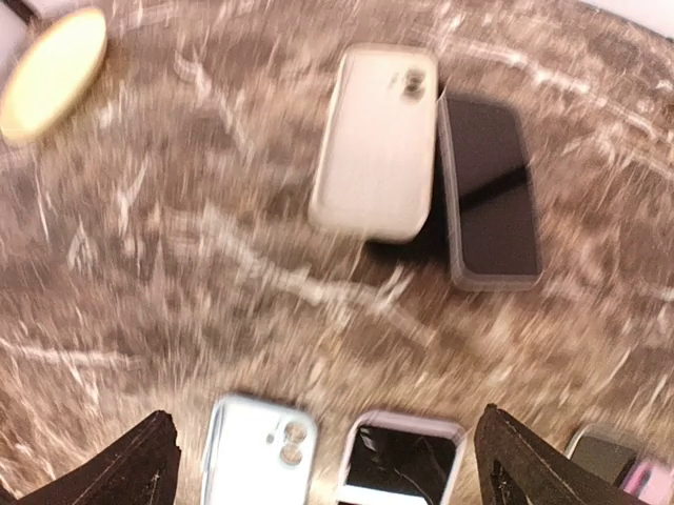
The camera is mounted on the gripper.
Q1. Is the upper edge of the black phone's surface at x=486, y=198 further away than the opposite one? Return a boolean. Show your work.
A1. Normal (right, down, forward): [0.08, -0.19, -0.98]
Result: True

